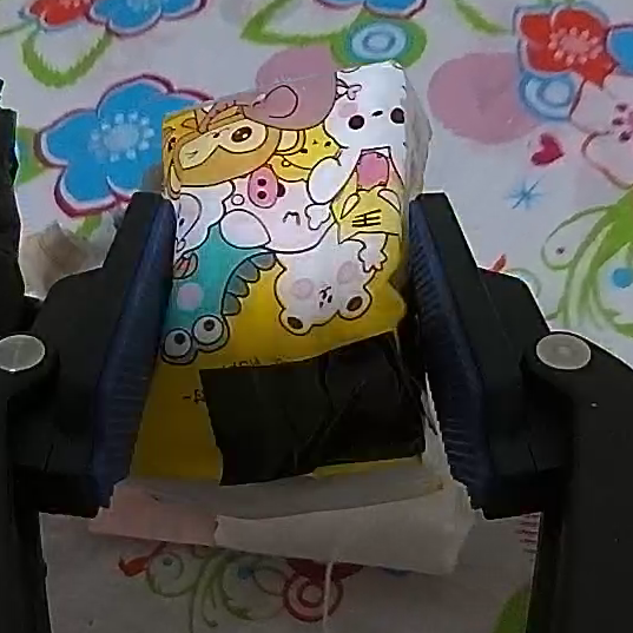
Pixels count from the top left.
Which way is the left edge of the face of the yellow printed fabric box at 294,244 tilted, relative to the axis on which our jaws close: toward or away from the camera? away from the camera
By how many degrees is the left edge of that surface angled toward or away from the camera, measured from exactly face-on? 15 degrees away from the camera
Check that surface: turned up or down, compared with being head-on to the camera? up
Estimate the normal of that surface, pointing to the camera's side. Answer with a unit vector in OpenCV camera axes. x=-0.20, y=-0.36, z=-0.91
